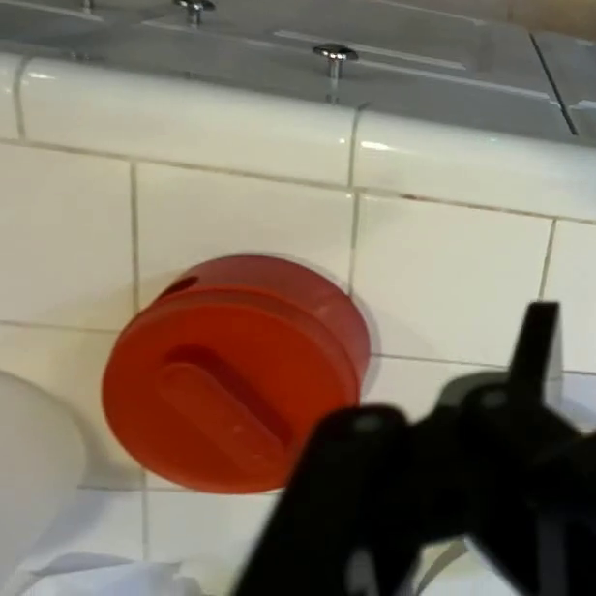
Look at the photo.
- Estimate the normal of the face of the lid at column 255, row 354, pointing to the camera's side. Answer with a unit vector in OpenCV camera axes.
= (-0.21, 0.41, -0.89)
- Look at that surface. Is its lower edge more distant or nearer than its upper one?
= more distant
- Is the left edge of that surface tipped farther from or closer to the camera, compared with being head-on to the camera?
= farther from the camera
